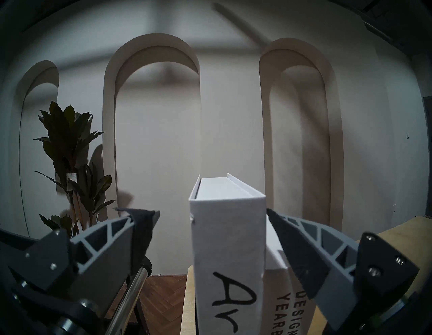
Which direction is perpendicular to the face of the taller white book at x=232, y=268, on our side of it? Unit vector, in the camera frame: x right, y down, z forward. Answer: [0.07, 0.05, -1.00]
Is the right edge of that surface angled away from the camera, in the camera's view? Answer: yes
